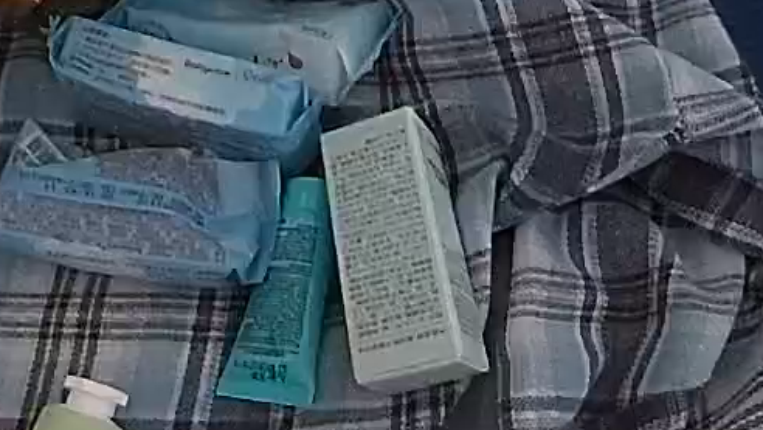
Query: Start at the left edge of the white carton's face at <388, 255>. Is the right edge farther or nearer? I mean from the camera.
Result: nearer
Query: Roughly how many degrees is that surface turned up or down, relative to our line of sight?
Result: 18° up
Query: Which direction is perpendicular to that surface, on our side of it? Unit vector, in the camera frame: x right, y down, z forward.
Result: [-0.35, -0.33, -0.88]
